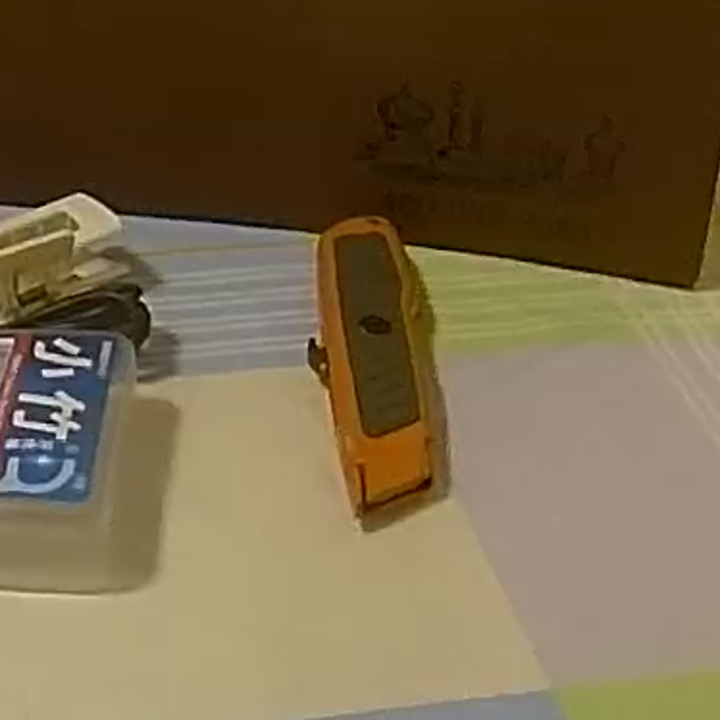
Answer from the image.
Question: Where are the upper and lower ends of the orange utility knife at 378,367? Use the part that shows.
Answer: 357,217 and 396,518

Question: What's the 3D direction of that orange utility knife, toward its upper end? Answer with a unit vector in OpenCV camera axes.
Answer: [-0.06, -0.63, 0.78]

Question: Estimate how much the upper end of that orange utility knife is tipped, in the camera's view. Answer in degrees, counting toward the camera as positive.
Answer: -51

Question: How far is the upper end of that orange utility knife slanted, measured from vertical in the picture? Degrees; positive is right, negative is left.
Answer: -7

